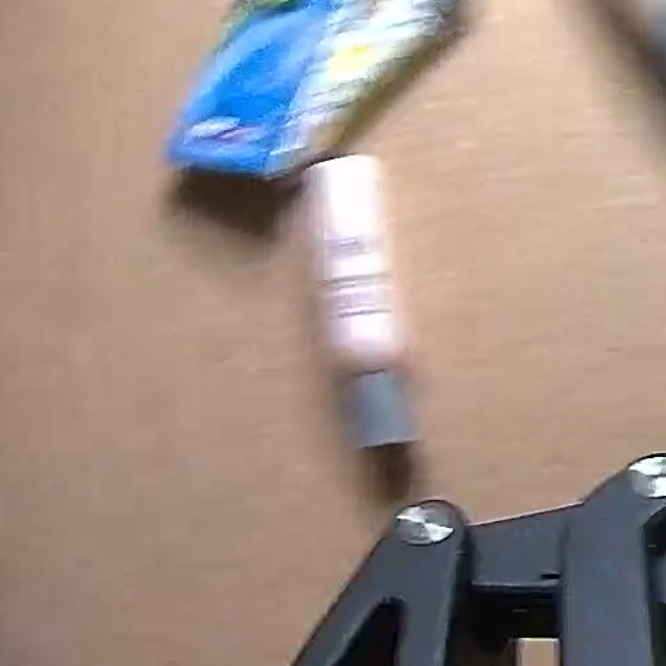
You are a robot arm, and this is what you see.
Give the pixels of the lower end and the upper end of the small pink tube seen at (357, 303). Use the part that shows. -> (388, 447) and (341, 156)
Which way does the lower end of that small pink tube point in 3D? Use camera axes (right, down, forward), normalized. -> [0.14, 0.96, -0.23]
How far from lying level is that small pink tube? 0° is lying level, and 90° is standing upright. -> 6°
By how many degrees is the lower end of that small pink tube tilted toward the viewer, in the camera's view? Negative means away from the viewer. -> 15
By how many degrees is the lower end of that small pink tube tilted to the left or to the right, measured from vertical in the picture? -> 9° right
